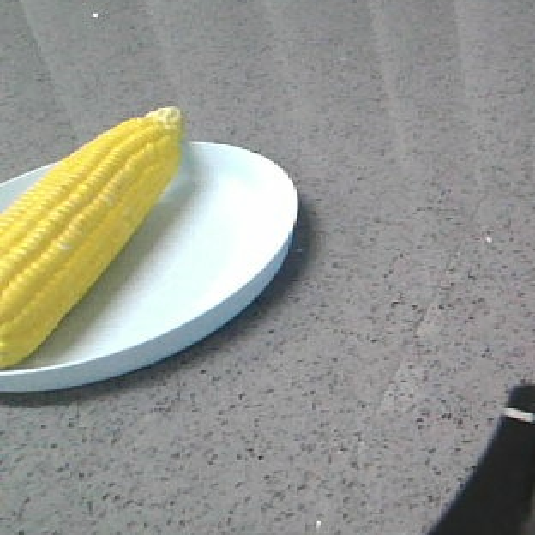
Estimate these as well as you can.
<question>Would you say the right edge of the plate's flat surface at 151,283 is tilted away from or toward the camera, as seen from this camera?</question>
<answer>Toward the camera.</answer>
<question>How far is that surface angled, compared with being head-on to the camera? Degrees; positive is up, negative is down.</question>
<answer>55</answer>
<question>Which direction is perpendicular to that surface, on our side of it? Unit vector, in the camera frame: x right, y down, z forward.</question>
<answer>(-0.23, -0.79, -0.57)</answer>
